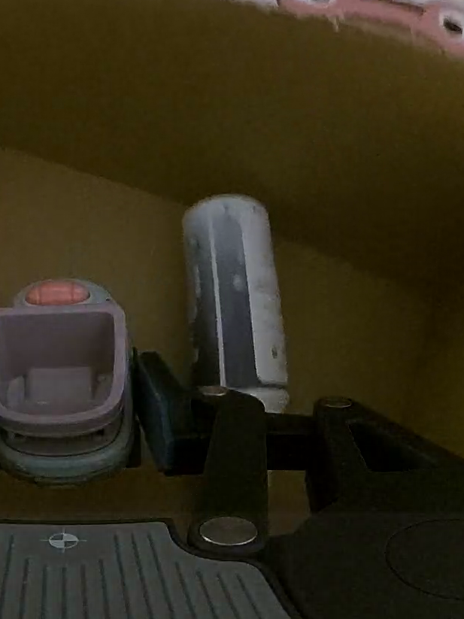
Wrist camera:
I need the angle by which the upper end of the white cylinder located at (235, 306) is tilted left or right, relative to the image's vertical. left by 8 degrees
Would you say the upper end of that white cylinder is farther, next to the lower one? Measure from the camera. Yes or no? yes
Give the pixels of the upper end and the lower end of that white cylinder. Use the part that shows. (217, 195) and (249, 417)
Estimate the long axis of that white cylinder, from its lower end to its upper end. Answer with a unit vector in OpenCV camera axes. x=-0.14, y=-0.94, z=0.30
